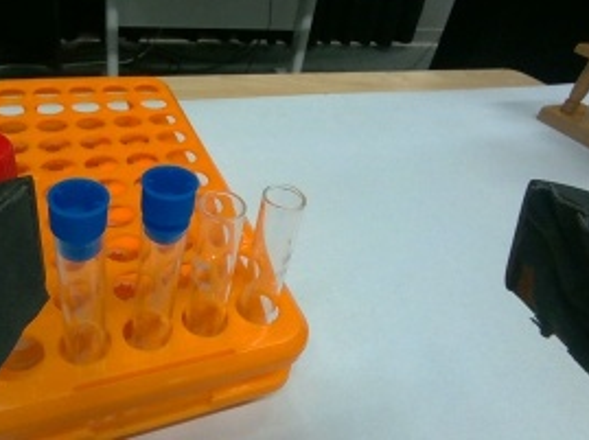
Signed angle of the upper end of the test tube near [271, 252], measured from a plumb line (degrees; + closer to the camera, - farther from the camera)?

-1

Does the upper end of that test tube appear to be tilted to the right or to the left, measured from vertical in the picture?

Right

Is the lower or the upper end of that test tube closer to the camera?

Upper

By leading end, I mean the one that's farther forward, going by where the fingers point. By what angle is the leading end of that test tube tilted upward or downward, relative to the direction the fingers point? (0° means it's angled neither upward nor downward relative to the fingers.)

74° down

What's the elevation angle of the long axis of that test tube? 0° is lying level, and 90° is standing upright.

89°

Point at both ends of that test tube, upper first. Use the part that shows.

[287, 185] and [254, 322]

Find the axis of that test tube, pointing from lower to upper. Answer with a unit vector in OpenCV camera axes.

[0.20, -0.77, -0.60]

